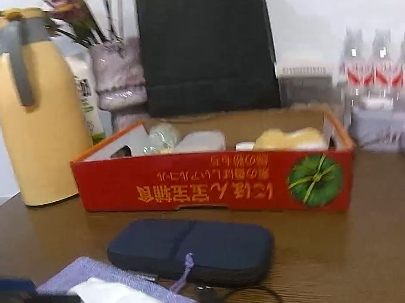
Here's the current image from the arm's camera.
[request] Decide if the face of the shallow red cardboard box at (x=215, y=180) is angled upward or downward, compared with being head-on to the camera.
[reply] Down
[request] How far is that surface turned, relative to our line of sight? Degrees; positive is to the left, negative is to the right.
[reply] 13
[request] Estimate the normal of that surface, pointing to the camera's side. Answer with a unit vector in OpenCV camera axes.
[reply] x=-0.23, y=0.34, z=-0.91
